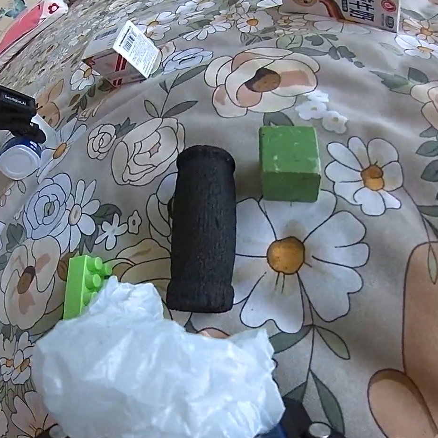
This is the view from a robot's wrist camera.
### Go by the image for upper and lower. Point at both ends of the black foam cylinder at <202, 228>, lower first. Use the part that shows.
<201, 313> and <203, 145>

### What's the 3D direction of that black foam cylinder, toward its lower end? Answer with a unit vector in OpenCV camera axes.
x=0.00, y=0.94, z=-0.33

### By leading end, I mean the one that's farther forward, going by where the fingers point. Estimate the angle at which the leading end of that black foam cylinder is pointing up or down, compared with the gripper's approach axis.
up by 73 deg

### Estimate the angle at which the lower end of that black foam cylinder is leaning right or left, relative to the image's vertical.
left by 1 deg

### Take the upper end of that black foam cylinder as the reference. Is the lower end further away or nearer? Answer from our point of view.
nearer

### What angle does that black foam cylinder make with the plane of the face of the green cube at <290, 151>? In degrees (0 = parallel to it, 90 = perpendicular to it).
4 deg

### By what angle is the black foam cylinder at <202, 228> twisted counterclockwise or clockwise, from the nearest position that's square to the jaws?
clockwise by 1 deg

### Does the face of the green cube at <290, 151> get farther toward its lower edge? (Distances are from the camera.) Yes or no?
no

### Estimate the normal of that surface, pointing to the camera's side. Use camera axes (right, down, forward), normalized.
x=-0.19, y=-0.40, z=-0.90

